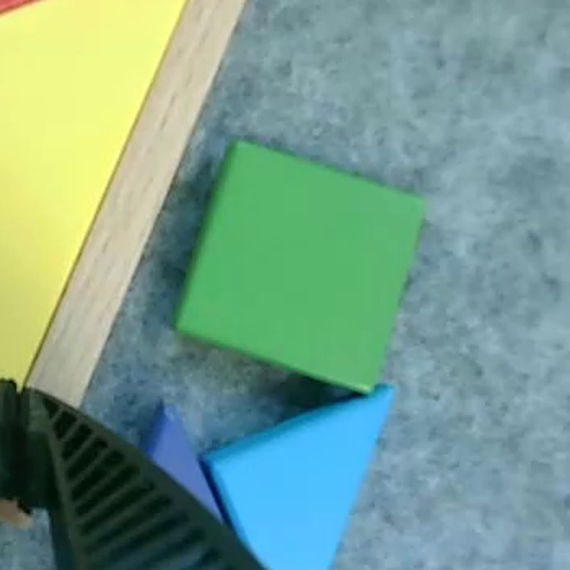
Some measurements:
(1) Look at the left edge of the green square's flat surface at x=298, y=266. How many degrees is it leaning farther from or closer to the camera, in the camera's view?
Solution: 18 deg closer.
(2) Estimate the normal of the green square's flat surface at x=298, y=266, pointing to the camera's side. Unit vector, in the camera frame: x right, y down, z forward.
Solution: [0.30, -0.08, -0.95]
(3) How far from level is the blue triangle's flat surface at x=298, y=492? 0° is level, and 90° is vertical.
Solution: 1 deg.
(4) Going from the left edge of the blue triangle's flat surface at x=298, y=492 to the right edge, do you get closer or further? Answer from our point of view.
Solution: Further.
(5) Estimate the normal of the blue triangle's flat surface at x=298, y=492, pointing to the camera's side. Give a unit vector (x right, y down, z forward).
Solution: [0.33, -0.05, -0.94]
